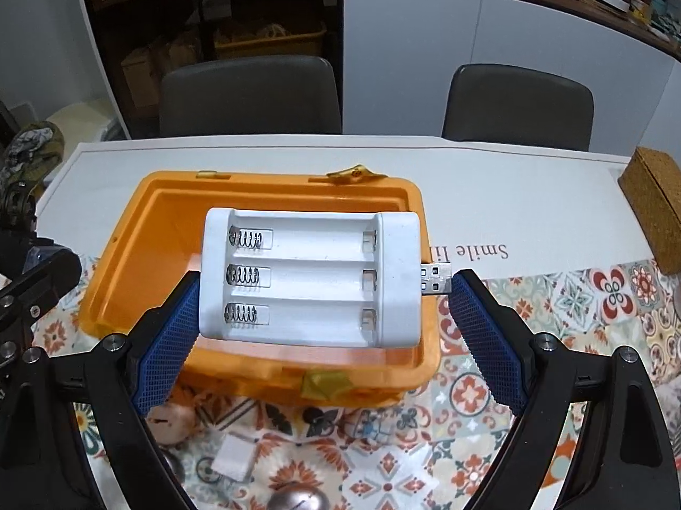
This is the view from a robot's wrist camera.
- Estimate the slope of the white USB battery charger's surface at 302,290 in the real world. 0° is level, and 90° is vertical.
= 23 deg
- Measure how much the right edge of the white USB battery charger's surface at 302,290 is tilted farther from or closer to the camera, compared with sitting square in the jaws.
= 0 deg
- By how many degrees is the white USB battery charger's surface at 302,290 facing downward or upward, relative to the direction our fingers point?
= up by 36 deg
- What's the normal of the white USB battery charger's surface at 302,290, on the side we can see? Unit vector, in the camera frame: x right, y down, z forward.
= x=0.04, y=-0.16, z=-0.99
